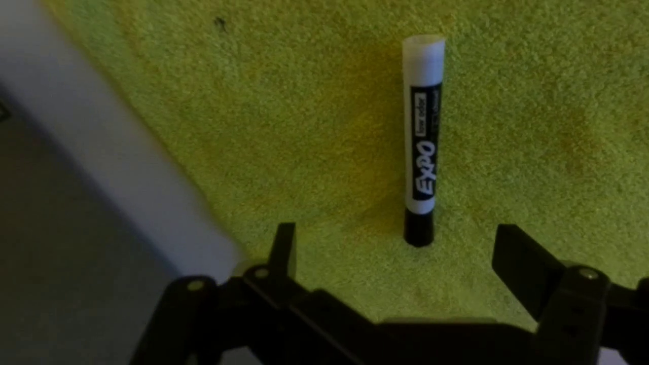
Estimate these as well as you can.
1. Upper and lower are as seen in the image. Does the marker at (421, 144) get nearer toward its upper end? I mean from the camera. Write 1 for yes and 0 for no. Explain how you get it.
Ends: upper (424, 34); lower (418, 246)
Axis, lower to upper (right, down, forward): x=-0.12, y=-0.82, z=-0.56
Result: 1
